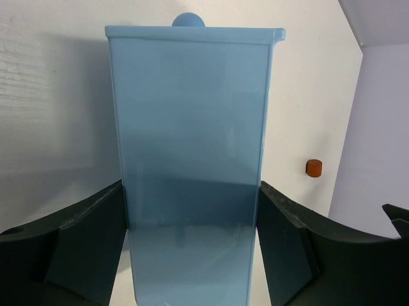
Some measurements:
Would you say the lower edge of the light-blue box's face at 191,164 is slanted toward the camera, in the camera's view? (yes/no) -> no
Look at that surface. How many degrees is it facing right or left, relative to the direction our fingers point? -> 0°
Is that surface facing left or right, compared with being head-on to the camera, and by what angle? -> 3° left
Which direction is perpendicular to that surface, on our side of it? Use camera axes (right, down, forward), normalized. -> x=0.00, y=0.34, z=-0.94
